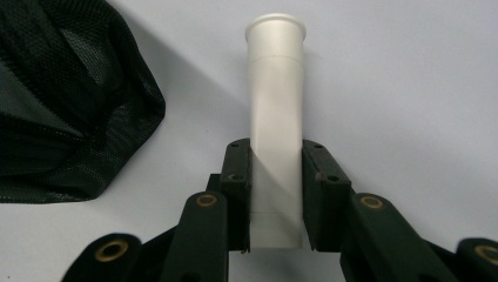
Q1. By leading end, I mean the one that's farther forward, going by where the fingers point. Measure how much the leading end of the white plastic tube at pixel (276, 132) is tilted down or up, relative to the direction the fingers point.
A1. 65° up

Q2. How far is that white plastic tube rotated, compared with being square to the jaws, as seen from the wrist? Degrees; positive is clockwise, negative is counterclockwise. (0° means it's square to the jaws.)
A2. 1

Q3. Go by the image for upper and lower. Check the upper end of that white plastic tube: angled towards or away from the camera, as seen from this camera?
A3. Away

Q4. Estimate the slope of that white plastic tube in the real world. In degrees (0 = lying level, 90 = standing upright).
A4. 7°

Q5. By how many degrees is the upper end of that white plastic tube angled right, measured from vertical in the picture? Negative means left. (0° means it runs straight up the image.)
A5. 1

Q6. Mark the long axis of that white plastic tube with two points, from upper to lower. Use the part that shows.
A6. (277, 14) and (275, 248)

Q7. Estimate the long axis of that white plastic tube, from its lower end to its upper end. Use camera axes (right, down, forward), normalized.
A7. (0.02, -0.99, 0.12)

